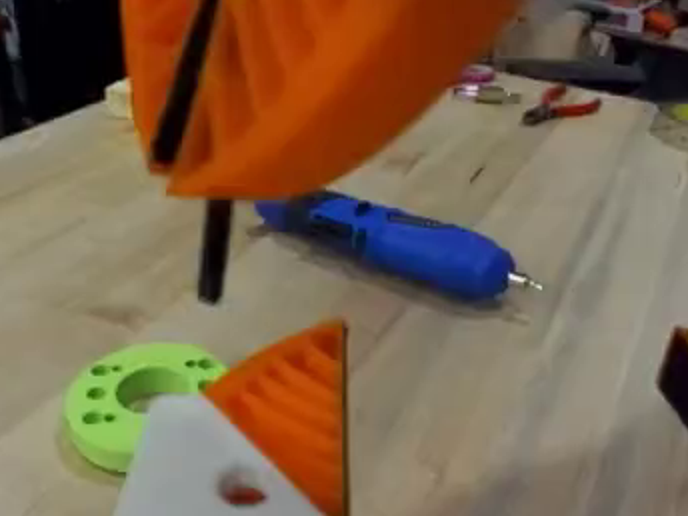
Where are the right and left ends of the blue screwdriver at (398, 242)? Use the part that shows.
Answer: (540, 289) and (258, 196)
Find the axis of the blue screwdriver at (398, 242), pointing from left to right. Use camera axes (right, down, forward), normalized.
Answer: x=0.85, y=0.30, z=-0.44
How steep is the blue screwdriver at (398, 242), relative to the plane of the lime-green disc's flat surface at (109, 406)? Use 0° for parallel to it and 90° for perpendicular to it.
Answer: 1 degree
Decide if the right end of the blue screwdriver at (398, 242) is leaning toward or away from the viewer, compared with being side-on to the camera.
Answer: Toward
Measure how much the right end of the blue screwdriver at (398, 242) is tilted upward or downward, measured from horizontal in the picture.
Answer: Down by 18 degrees
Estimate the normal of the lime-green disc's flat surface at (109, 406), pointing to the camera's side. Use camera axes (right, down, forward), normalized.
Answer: x=0.06, y=-0.86, z=-0.51
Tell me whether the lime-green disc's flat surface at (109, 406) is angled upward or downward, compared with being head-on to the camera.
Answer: Up
